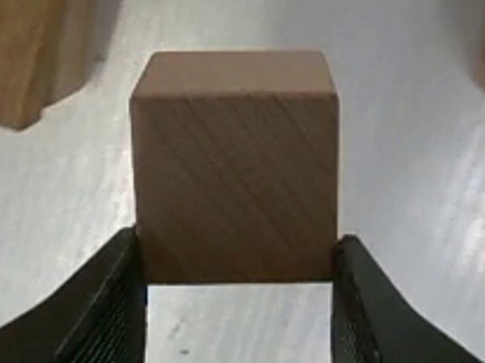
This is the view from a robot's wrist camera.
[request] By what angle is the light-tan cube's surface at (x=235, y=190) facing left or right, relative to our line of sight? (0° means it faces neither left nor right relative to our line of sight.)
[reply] left by 1 degree
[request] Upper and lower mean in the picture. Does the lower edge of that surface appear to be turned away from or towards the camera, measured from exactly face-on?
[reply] away from the camera
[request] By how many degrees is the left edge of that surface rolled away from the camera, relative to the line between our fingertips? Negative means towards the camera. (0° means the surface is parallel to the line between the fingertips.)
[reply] -2
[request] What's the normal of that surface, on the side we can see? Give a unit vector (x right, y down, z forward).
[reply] [-0.01, 0.23, -0.97]
